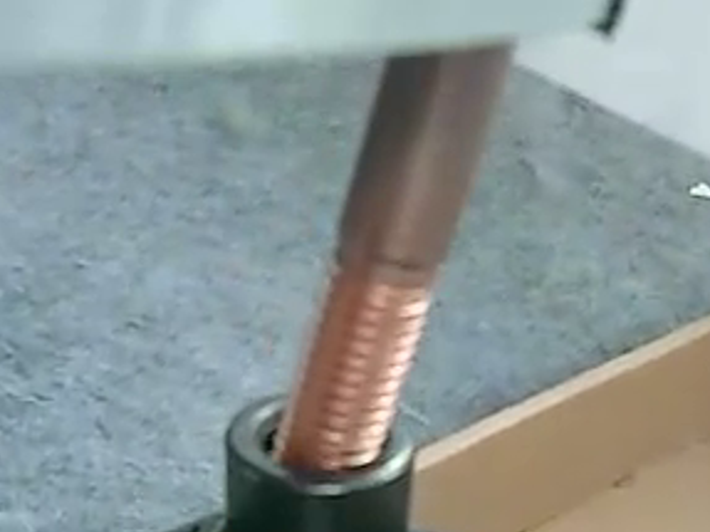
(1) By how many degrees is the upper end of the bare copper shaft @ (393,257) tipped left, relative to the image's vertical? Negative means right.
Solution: -16
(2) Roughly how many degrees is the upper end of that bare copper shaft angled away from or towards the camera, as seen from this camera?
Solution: Towards the camera by 17°
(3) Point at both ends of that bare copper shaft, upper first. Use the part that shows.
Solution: (458,32) and (329,476)
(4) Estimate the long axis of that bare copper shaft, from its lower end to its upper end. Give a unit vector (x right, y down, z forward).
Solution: x=0.26, y=-0.92, z=-0.30
